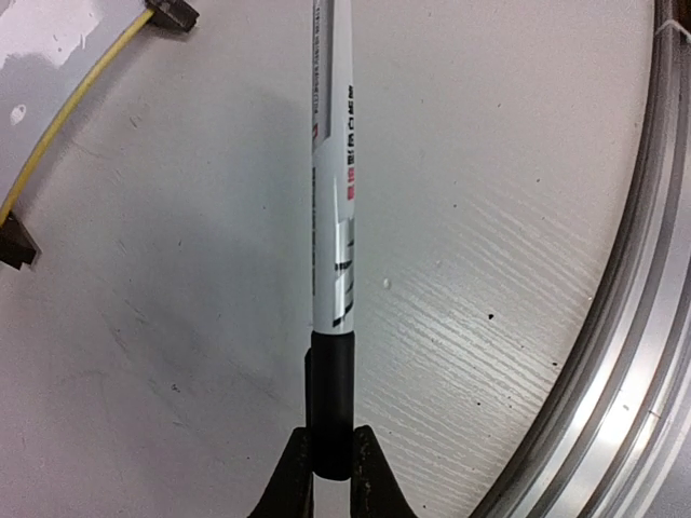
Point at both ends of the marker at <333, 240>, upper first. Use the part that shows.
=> <331, 0> and <335, 479>
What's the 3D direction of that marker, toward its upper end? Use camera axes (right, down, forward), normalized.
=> (-0.01, -1.00, -0.03)
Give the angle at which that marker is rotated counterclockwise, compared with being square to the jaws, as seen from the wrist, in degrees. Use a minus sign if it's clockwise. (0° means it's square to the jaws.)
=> 0
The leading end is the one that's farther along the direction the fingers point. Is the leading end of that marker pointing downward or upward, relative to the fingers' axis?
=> Upward
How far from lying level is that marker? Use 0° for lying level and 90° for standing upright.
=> 10°
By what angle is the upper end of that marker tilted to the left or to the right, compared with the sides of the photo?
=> 0°
